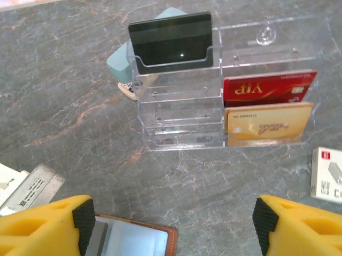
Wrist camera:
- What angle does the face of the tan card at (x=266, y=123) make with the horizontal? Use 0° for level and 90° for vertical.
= 65°
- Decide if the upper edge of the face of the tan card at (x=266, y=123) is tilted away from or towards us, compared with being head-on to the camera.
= towards
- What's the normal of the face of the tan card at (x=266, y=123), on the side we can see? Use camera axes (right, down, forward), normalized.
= [-0.09, 0.72, -0.69]
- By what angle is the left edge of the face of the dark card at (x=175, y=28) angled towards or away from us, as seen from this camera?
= 5° away
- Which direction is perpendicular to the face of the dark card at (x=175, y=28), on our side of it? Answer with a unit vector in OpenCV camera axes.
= [-0.11, 0.43, -0.90]
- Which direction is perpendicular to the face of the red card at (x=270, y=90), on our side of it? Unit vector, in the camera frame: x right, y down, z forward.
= [-0.06, 0.85, -0.52]
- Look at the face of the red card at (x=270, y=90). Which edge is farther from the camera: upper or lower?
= lower
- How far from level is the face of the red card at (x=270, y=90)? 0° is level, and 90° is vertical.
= 78°
